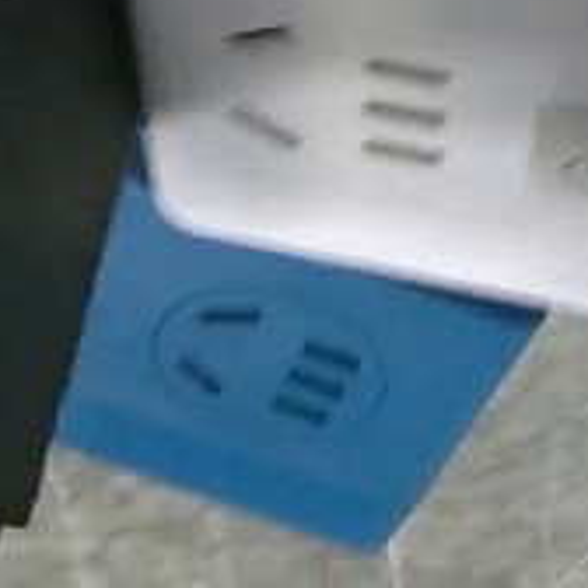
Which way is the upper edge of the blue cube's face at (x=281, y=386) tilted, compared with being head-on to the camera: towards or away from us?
towards
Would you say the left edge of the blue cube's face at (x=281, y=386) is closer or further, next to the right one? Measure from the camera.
further
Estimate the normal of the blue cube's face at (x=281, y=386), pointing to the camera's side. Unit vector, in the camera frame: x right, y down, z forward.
(-0.22, 0.77, -0.60)
